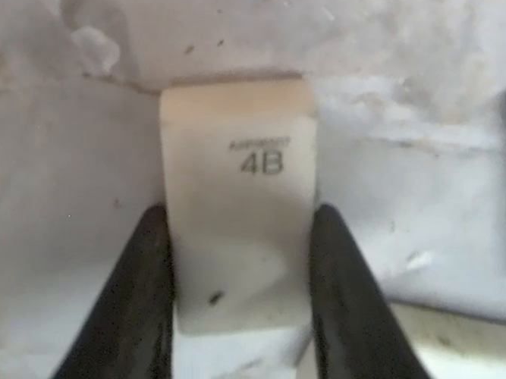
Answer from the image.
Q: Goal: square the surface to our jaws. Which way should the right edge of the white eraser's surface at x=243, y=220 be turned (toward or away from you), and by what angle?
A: Turn it toward me by 6 degrees
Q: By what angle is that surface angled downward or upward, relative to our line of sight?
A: Downward by 43 degrees
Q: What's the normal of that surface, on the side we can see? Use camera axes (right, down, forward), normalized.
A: (0.11, 0.64, -0.76)
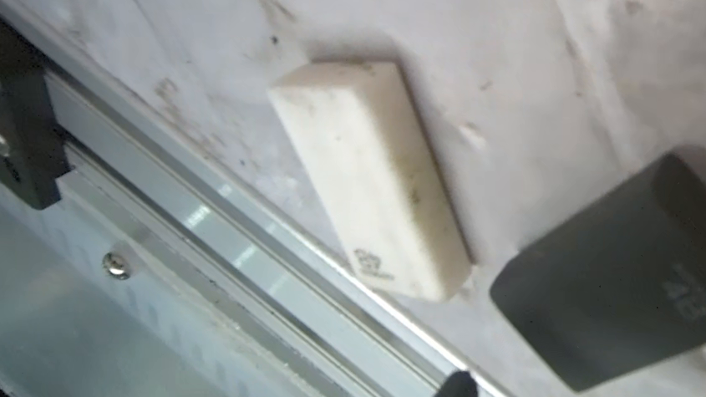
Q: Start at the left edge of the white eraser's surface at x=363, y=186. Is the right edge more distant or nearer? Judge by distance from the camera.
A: Nearer
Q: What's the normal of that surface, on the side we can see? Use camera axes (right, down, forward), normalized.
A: (-0.66, 0.58, -0.48)
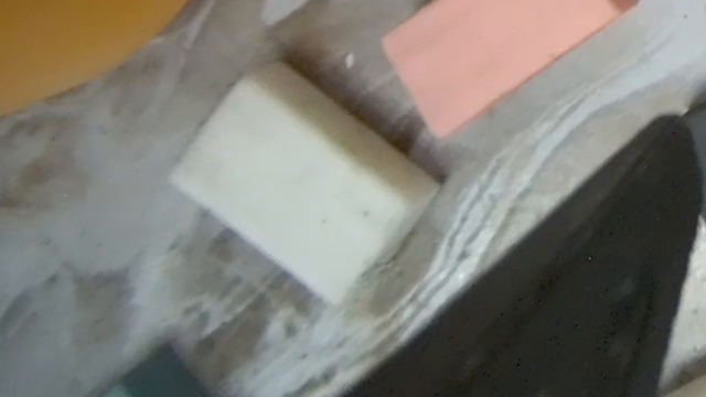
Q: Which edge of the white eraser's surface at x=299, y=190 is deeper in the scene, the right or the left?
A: The left edge
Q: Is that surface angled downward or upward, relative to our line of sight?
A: Downward
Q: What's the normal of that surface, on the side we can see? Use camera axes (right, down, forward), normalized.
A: (-0.58, 0.34, -0.74)
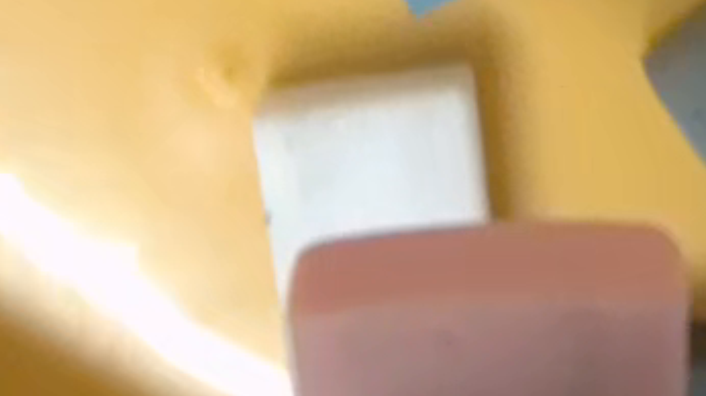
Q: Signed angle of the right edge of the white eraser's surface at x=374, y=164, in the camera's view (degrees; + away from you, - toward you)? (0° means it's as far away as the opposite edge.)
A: -6
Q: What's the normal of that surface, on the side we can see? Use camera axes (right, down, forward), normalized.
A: (-0.12, 0.37, -0.92)
